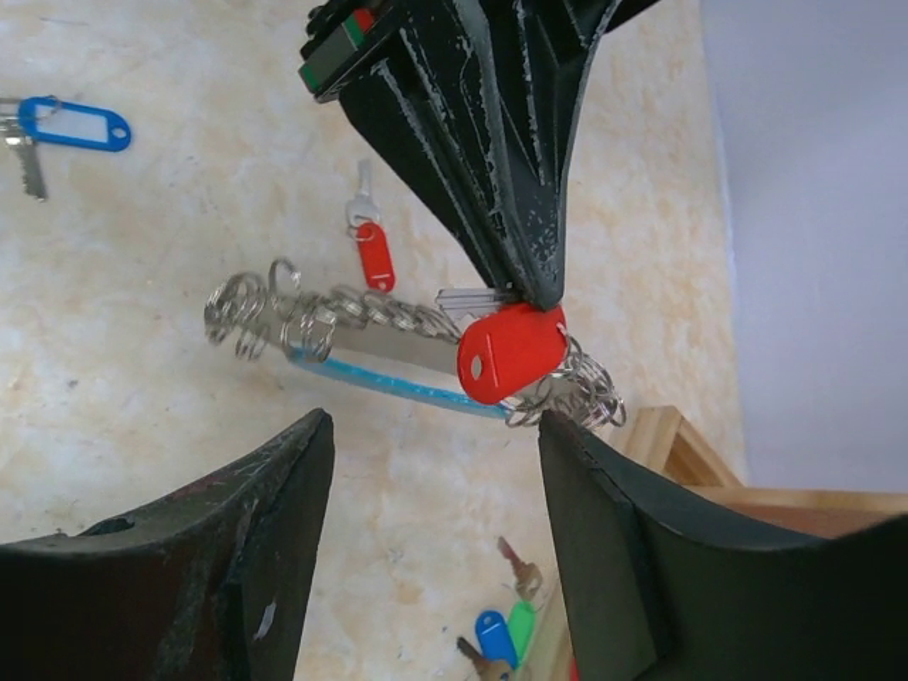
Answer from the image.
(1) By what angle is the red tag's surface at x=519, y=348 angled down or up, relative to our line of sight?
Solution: 9 degrees up
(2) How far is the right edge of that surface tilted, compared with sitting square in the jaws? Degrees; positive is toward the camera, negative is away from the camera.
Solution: -43
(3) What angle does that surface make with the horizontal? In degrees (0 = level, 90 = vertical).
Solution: 9 degrees
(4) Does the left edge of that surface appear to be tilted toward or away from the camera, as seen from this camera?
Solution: Toward
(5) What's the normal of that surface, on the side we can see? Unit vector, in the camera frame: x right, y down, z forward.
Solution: (0.69, -0.11, -0.72)
